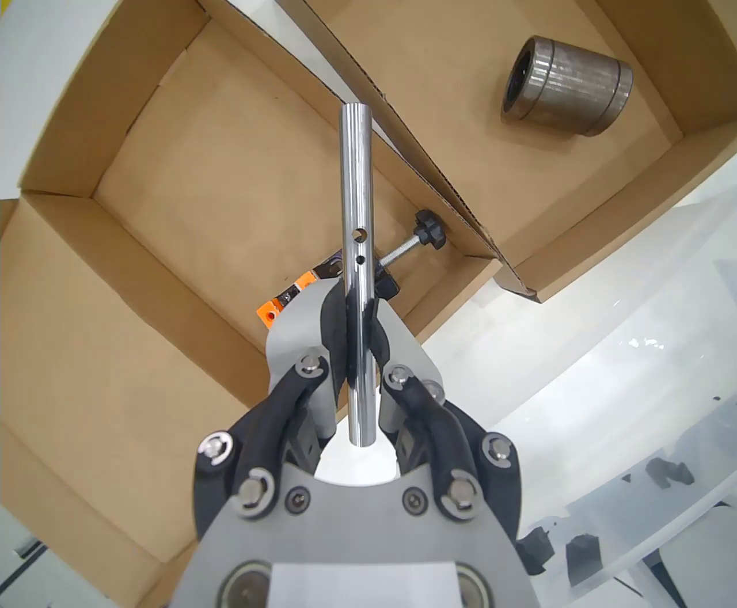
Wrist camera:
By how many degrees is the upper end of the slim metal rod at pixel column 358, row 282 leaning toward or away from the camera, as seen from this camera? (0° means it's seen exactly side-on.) toward by 5 deg
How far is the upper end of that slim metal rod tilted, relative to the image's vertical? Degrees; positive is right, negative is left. -1
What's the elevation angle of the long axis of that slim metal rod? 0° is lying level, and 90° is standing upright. 4 deg
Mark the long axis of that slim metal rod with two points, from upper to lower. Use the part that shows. column 355, row 103 and column 361, row 446
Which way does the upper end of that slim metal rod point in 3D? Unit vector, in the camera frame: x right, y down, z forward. [-0.01, -0.99, -0.14]
